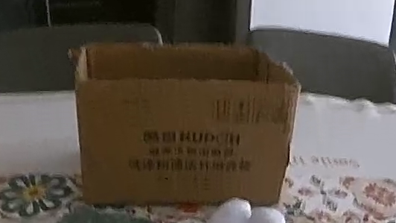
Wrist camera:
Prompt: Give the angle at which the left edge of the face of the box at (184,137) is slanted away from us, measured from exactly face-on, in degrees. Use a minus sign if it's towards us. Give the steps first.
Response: Normal (right, down, forward): [0.14, 0.41, -0.90]
Result: -7

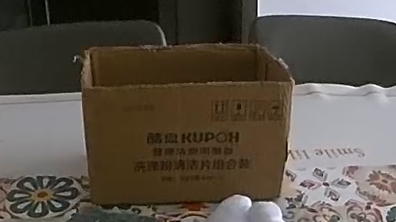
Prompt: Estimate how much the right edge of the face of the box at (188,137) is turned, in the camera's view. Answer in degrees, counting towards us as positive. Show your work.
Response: Normal (right, down, forward): [0.13, 0.42, -0.90]
Result: -7

